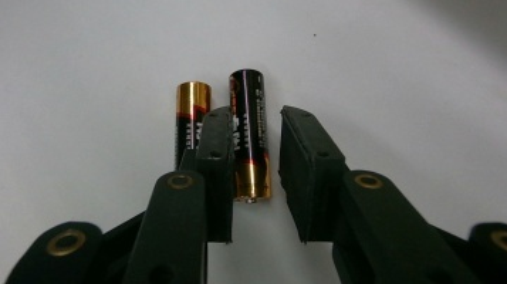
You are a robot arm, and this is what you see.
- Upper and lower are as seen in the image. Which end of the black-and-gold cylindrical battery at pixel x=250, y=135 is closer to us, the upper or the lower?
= lower
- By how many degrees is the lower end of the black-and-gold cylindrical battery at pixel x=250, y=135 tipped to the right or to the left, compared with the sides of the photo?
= right by 5°
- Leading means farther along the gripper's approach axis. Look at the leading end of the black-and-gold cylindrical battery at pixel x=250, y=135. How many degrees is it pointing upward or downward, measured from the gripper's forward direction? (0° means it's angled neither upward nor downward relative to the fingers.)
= up by 52°
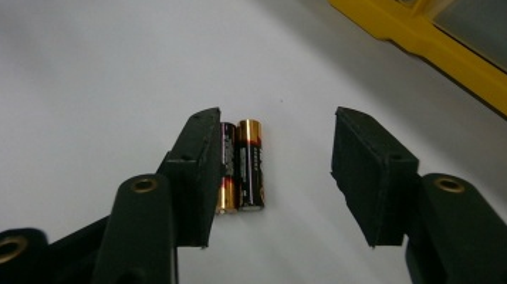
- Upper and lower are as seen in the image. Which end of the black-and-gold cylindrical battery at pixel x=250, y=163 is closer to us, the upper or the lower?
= lower
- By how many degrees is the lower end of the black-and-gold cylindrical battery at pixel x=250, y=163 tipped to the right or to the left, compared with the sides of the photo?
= right by 4°
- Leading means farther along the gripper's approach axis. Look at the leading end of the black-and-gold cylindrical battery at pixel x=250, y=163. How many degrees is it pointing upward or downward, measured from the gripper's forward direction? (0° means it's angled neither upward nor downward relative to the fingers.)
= up by 44°
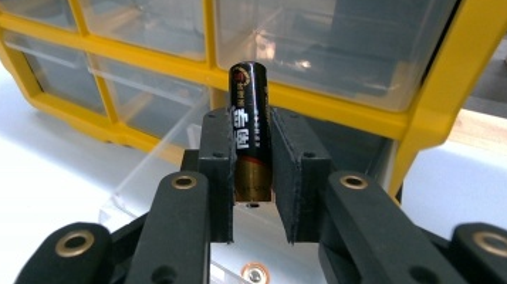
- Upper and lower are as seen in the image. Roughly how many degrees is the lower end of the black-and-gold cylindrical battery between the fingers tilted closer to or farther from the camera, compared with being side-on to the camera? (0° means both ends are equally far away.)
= closer by 7°
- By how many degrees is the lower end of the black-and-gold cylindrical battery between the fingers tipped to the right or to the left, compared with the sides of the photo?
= right by 4°
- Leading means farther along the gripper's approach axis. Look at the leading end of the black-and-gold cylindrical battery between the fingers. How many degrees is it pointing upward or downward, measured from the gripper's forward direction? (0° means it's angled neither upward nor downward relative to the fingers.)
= up by 62°
